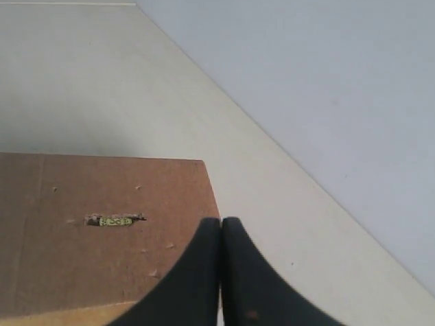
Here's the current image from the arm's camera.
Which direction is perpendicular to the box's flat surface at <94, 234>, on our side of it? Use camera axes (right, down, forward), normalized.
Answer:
[0.31, -0.64, -0.70]
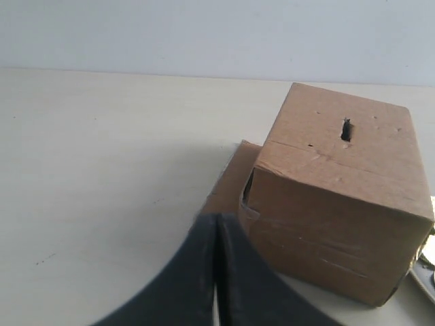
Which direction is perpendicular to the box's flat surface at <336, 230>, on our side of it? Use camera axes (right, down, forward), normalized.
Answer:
[-0.32, 0.54, -0.78]
